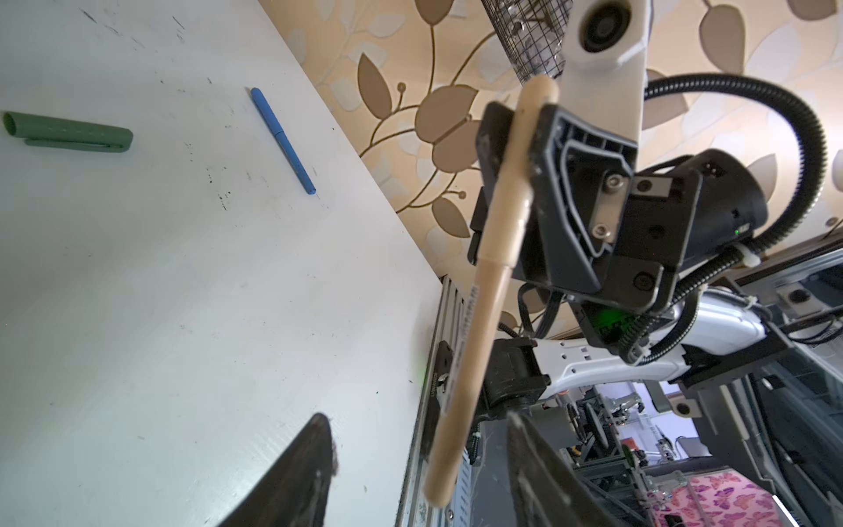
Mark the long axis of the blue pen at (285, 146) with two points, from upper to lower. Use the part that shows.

(252, 88) and (313, 194)

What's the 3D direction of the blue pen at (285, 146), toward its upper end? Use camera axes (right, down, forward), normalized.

[-0.50, -0.86, -0.13]

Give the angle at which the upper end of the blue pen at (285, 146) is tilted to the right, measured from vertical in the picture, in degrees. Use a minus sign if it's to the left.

-30

